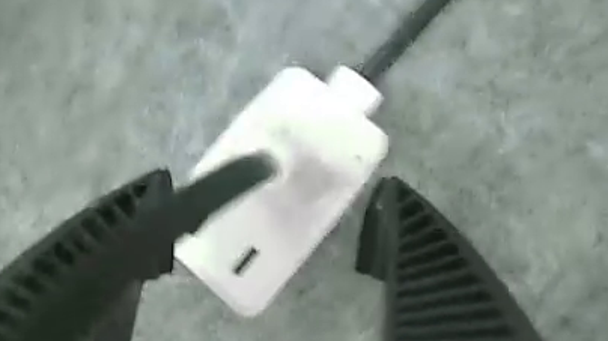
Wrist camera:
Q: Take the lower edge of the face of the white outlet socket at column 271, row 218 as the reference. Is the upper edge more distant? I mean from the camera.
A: no
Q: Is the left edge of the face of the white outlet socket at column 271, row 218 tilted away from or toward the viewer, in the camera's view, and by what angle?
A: 6° toward the viewer
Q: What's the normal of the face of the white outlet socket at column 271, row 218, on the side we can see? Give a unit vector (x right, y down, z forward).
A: x=0.16, y=0.12, z=-0.98
